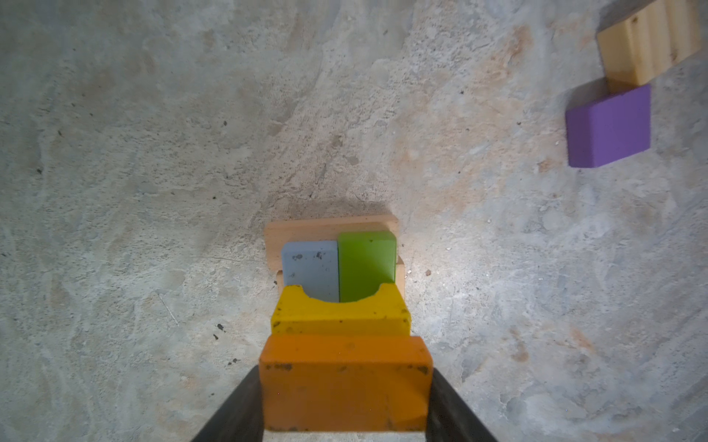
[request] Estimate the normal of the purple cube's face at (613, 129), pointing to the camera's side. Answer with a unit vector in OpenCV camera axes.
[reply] [0.04, 0.22, -0.97]
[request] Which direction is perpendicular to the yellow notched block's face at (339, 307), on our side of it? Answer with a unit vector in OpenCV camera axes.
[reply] [0.00, -0.97, -0.24]
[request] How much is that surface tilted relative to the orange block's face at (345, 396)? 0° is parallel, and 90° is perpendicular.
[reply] 87°
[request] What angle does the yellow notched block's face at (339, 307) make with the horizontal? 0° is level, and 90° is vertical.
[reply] 89°
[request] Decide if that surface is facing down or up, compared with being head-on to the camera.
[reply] Up
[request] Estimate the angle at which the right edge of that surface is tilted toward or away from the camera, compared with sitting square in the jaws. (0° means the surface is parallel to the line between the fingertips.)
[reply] Toward by 1°
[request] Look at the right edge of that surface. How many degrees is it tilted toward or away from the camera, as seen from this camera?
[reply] Toward by 2°
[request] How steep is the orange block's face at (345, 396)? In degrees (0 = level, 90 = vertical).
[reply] 2°
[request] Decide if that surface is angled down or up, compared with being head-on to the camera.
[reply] Down
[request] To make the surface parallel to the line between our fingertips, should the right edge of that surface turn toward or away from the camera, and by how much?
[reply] 0°
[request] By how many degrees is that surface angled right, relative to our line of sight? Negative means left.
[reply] 2
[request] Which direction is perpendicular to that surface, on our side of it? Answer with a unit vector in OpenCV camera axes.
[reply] [0.06, 0.19, -0.98]
